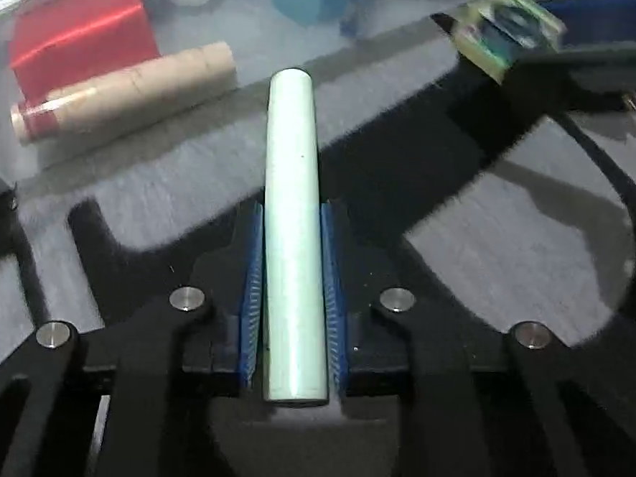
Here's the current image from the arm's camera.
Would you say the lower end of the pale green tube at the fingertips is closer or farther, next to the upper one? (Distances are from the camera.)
Closer
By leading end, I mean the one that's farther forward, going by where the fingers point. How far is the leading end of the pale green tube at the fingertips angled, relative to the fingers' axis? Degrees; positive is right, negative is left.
-1
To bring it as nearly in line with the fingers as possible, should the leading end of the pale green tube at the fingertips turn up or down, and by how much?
Turn it 28° down
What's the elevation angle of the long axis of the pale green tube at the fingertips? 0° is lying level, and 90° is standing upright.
6°
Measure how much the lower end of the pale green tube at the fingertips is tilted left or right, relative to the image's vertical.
1° right
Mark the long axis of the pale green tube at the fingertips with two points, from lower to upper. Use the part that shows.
<297, 403> and <289, 69>
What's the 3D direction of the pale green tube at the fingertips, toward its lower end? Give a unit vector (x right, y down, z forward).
(0.05, 0.87, -0.49)
